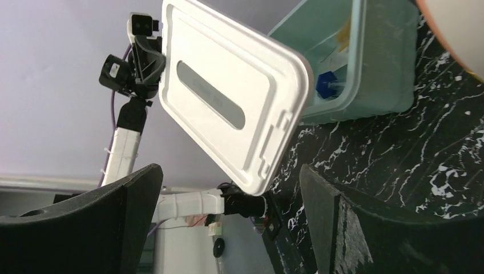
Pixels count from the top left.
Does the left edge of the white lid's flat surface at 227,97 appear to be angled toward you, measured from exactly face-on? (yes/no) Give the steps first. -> Normal (right, down, forward): x=-0.77, y=0.26, z=-0.59
Result: no
